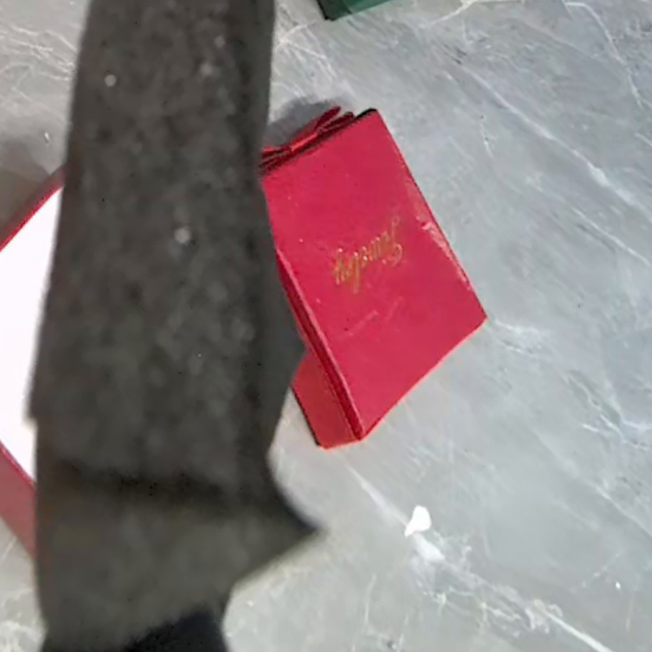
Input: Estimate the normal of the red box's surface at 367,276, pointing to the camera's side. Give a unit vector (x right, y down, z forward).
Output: x=0.66, y=-0.22, z=-0.72
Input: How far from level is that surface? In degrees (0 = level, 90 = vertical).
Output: 0°.
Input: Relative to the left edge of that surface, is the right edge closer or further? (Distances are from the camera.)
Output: Further.
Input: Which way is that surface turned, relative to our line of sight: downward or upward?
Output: Upward.
